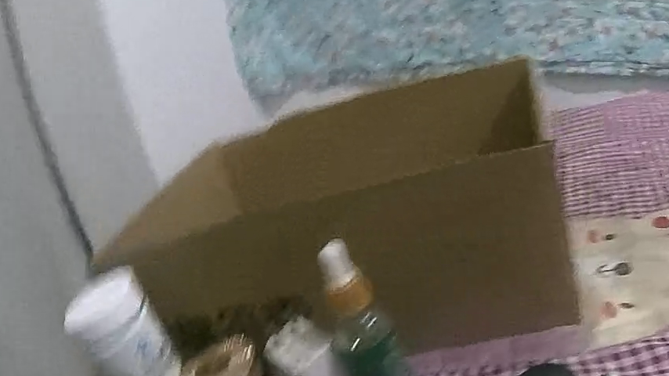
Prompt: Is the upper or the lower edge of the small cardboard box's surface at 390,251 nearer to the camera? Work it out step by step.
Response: Normal (right, down, forward): (-0.29, 0.41, -0.87)
Result: Upper

